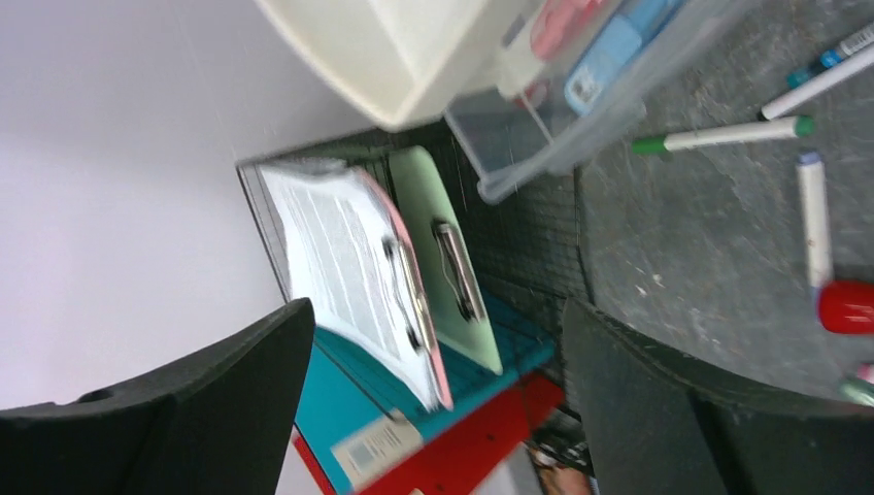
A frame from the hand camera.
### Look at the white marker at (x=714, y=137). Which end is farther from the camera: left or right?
The left end

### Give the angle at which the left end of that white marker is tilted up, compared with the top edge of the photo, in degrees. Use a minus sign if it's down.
-7

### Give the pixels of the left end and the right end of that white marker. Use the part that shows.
(x=632, y=147) and (x=813, y=125)

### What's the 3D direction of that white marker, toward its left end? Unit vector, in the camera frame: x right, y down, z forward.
[-0.55, -0.07, 0.83]

